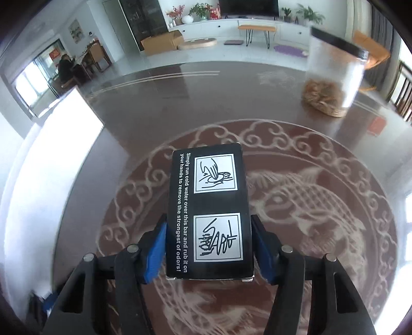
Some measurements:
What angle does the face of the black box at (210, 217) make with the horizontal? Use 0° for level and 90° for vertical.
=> 0°
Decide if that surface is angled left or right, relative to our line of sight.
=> Left
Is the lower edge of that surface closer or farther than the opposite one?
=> Closer
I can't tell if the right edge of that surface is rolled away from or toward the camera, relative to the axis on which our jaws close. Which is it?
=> Toward
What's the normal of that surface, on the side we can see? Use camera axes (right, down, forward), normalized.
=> x=-0.18, y=-0.51, z=-0.84
